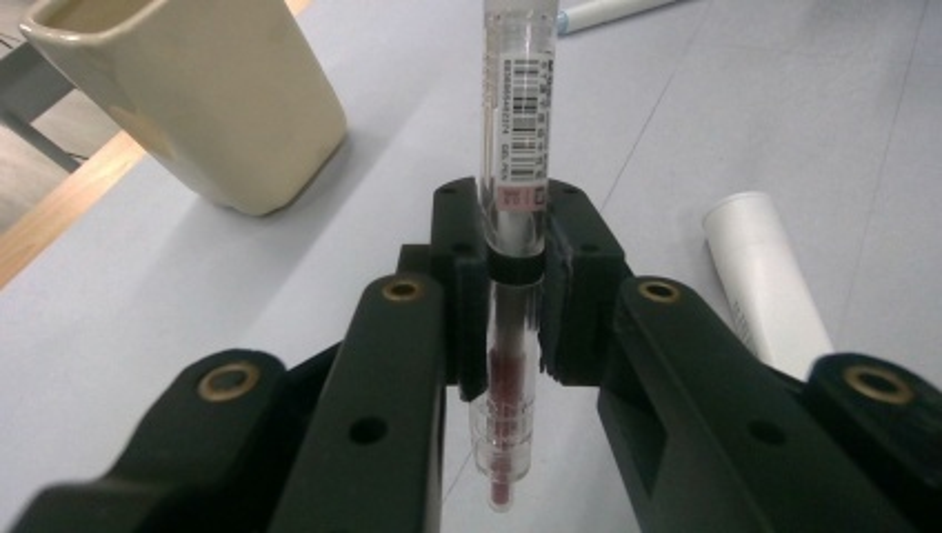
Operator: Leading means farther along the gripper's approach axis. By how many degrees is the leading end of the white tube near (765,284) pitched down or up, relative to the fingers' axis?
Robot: 41 degrees up.
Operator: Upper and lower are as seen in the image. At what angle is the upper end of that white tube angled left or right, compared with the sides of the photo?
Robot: 21 degrees left.
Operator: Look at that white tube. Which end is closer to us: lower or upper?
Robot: Lower.
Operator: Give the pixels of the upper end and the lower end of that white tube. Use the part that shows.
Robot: (730,196) and (801,378)
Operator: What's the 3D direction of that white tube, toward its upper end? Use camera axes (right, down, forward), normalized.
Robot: [-0.03, -0.85, 0.52]
